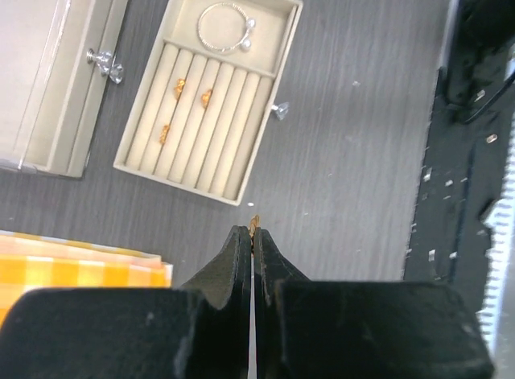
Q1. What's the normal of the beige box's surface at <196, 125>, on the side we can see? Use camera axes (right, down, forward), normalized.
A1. [0.09, -0.04, -1.00]

